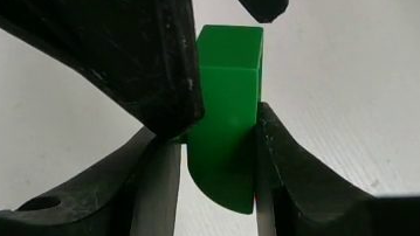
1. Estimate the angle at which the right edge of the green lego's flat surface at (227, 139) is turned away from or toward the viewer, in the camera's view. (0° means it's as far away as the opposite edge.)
Toward the viewer by 8 degrees.
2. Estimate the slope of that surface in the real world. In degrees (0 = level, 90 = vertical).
40 degrees.
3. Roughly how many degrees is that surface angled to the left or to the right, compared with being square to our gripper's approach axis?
To the left by 7 degrees.
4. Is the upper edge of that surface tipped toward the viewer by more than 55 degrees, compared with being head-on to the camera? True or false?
False.
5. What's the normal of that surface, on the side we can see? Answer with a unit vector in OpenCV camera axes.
x=-0.16, y=0.51, z=-0.85
